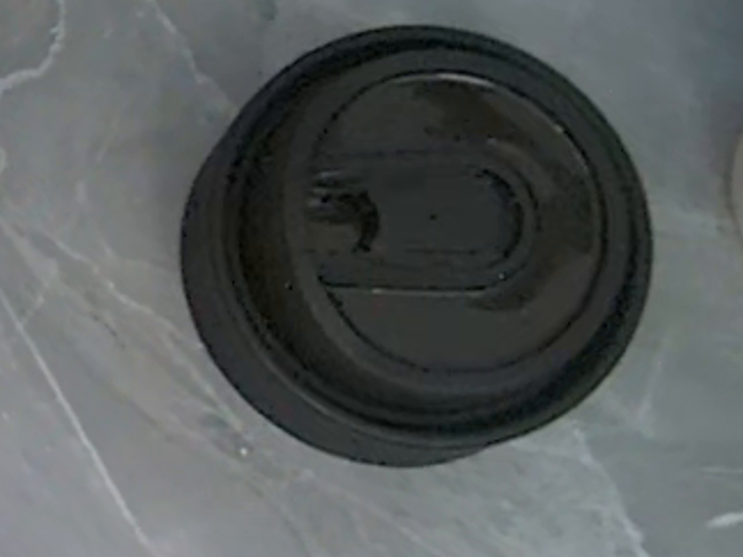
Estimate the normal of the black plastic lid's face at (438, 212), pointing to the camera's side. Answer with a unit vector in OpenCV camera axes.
x=0.32, y=-0.21, z=-0.92
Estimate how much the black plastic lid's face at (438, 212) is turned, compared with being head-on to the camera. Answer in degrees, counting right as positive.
21
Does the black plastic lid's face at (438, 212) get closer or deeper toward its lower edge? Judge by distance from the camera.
closer
